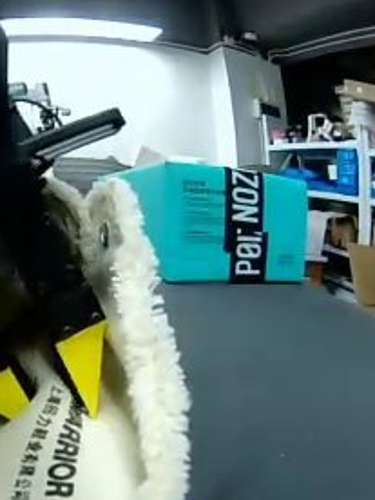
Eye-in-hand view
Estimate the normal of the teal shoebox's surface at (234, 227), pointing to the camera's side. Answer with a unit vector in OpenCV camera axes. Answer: (0.43, 0.14, -0.89)
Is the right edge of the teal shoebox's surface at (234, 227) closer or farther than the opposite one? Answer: Farther.
